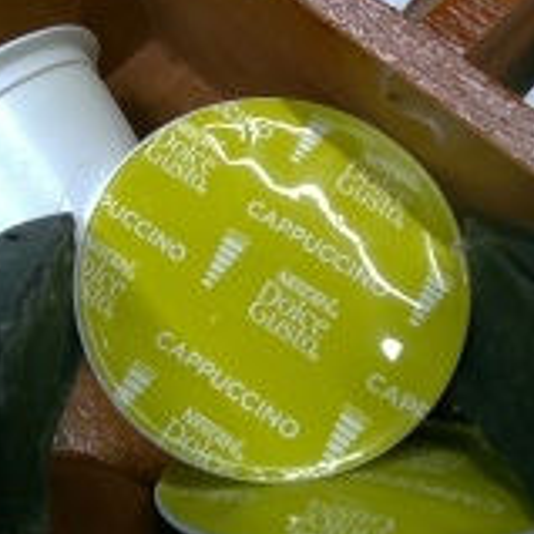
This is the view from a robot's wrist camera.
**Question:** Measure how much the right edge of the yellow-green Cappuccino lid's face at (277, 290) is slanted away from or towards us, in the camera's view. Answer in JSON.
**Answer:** {"direction": "none", "degrees": 0}

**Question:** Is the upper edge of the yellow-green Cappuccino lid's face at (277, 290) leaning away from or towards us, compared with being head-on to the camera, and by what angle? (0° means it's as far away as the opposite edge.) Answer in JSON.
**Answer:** {"direction": "away", "degrees": 14}

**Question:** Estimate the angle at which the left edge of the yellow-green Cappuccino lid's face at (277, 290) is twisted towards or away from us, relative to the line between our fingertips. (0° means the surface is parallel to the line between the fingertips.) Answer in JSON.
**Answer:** {"direction": "away", "degrees": 6}

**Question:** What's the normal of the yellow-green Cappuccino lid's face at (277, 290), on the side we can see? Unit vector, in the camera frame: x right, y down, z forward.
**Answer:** [-0.01, -0.27, -0.96]

